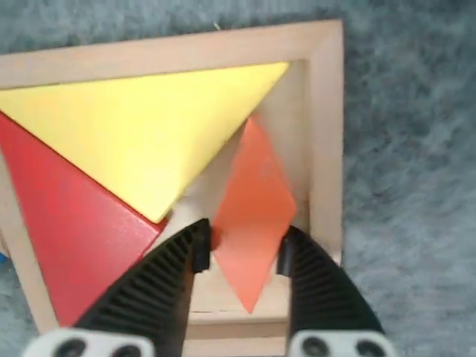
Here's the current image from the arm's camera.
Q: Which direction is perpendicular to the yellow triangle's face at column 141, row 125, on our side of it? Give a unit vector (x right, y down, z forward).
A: [-0.11, 0.34, -0.93]
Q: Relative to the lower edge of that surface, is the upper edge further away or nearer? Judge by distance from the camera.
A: Nearer.
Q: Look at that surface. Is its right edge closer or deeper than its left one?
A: Closer.
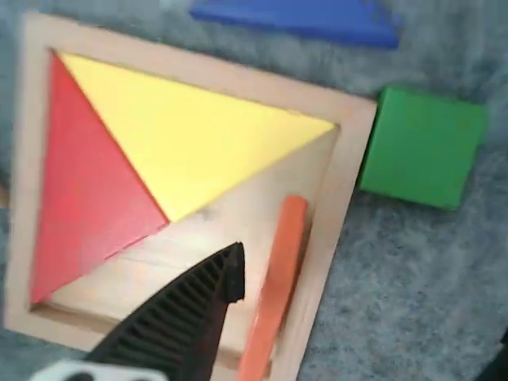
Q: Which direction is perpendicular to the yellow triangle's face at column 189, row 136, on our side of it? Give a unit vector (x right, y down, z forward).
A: [-0.07, 0.18, -0.98]
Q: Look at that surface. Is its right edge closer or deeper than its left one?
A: Closer.
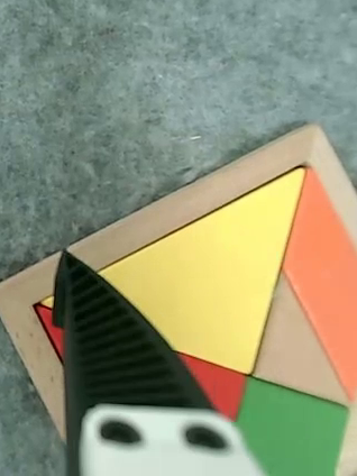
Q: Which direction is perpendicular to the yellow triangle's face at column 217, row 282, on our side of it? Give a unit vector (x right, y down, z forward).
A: [0.39, 0.00, -0.92]
